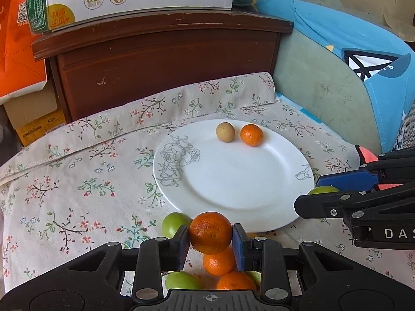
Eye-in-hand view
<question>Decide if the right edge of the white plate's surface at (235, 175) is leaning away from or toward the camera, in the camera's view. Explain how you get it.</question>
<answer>Normal (right, down, forward): (0.07, -0.76, -0.65)
Result: away from the camera</answer>
